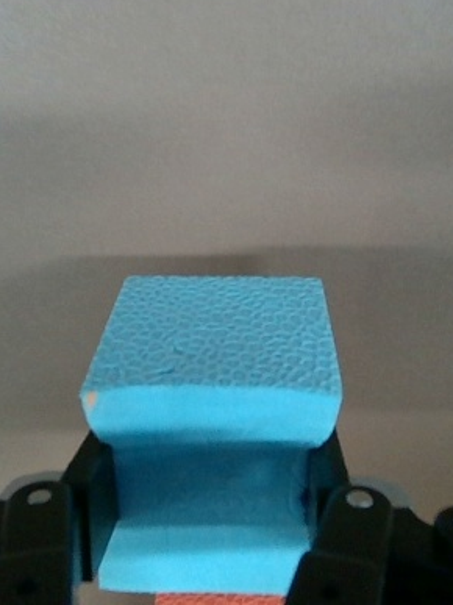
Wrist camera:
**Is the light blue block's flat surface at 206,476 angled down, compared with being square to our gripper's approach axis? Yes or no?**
Yes

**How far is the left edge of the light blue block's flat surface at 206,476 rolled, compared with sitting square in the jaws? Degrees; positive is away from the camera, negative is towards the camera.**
1

